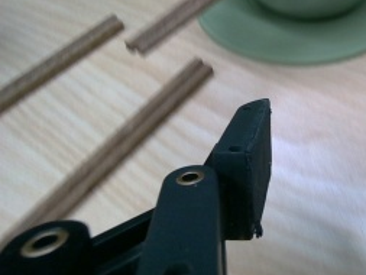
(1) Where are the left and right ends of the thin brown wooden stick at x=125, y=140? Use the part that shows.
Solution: x=13, y=244 and x=206, y=63
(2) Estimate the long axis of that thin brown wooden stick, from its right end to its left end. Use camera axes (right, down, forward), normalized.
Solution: x=-0.65, y=0.73, z=-0.22
